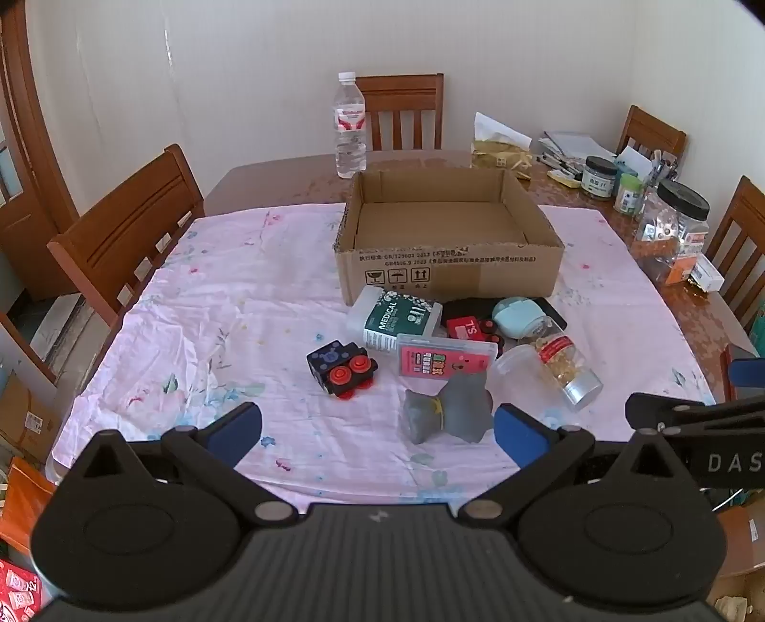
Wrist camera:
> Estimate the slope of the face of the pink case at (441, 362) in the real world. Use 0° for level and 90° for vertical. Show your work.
Normal (right, down, forward): x=-0.18, y=0.72, z=-0.67
Up: x=-0.04, y=-0.72, z=-0.69
Result: 87 deg.
